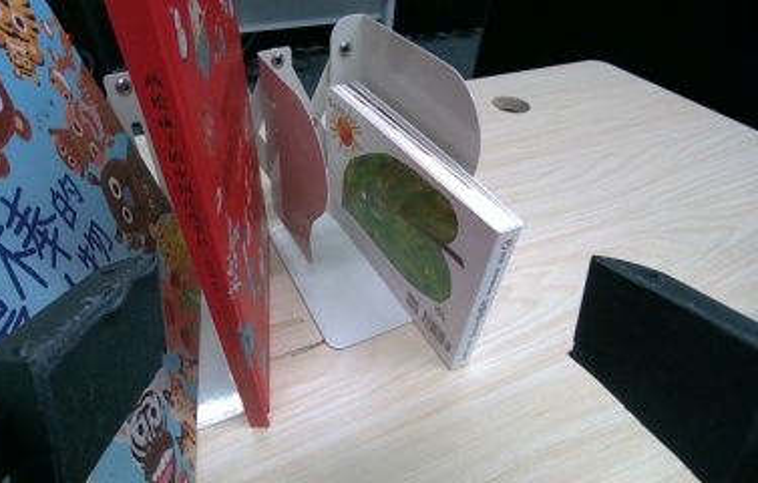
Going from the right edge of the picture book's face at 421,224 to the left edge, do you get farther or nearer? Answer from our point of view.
farther
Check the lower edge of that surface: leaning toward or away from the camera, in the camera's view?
away from the camera
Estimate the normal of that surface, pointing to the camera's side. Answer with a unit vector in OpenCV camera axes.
x=-0.85, y=0.34, z=-0.41
